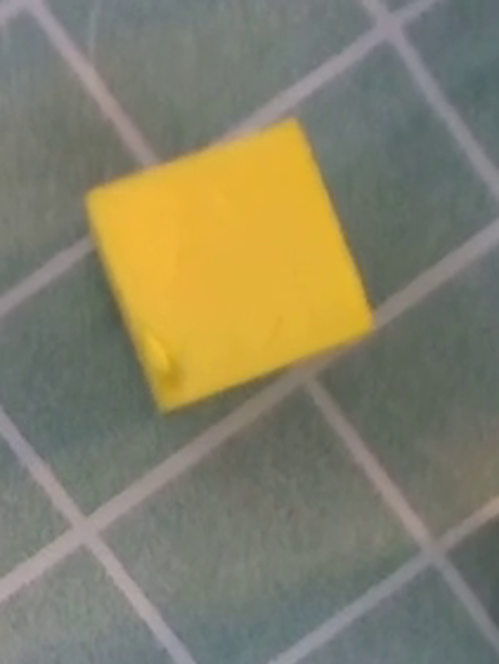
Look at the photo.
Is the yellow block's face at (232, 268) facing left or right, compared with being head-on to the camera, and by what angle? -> 4° right.
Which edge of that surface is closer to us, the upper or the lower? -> The lower edge.
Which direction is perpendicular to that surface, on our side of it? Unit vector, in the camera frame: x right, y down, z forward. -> x=0.07, y=-0.12, z=-0.99
